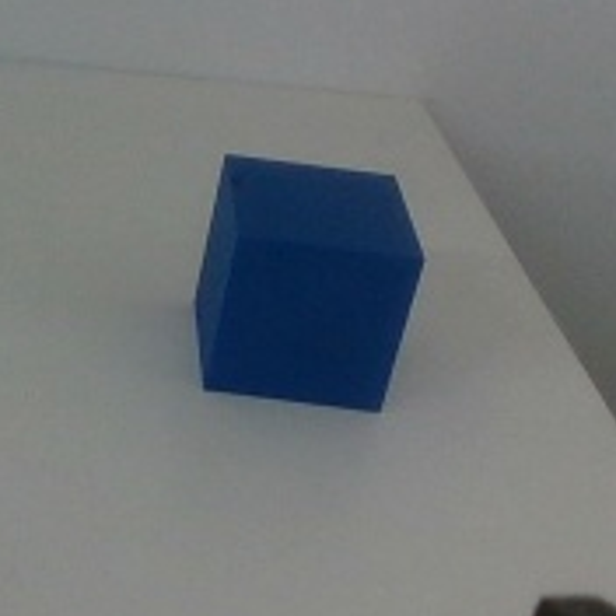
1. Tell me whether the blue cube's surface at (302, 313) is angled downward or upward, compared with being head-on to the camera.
Downward
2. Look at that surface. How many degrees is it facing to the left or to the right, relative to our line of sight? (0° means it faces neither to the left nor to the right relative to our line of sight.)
To the right by 7 degrees
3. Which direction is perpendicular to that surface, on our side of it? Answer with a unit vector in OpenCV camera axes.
(0.10, 0.57, -0.81)
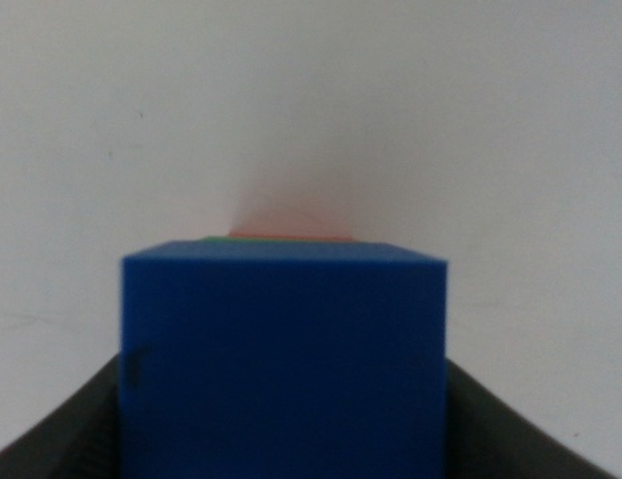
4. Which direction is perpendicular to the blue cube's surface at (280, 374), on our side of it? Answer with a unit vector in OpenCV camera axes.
(0.19, -0.08, -0.98)
